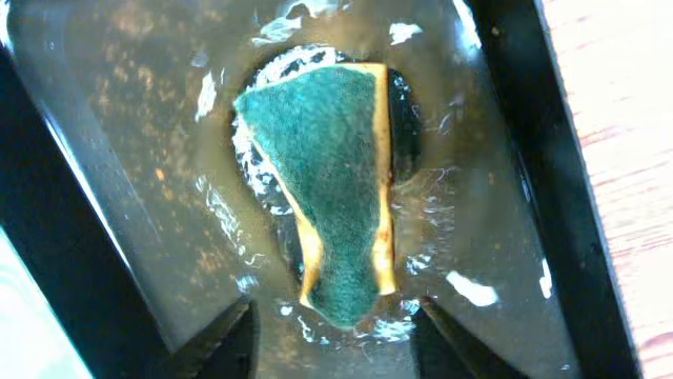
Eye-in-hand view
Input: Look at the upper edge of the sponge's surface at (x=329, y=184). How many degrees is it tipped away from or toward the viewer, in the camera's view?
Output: 12 degrees toward
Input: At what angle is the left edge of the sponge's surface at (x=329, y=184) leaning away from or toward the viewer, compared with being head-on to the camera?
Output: 2 degrees away
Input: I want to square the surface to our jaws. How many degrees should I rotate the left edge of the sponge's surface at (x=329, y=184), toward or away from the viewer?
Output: turn it 1 degree toward the viewer
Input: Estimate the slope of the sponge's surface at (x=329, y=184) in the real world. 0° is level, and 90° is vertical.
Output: 6 degrees
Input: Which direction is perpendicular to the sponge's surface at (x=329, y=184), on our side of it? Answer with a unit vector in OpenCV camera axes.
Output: [-0.01, 0.22, -0.97]
